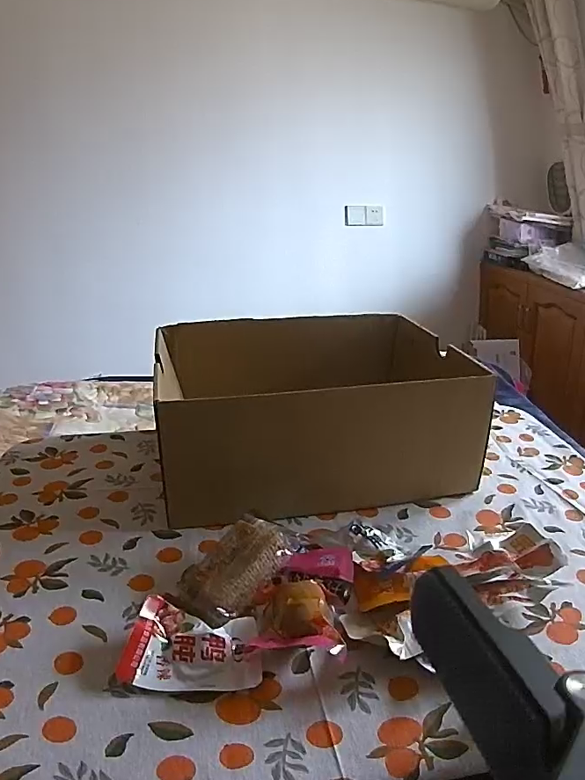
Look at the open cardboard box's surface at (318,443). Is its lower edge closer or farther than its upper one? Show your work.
Normal (right, down, forward): (0.23, 0.39, -0.89)
Result: Farther.
